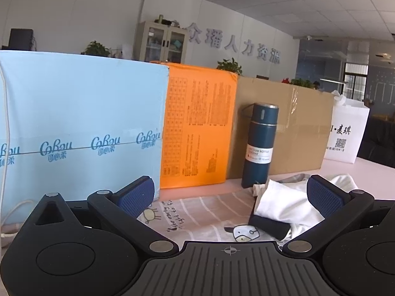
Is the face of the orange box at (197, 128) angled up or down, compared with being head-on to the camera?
Down.
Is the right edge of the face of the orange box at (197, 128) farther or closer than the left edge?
Farther.
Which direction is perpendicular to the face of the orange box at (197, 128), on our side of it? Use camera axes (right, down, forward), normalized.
x=0.41, y=0.27, z=-0.87
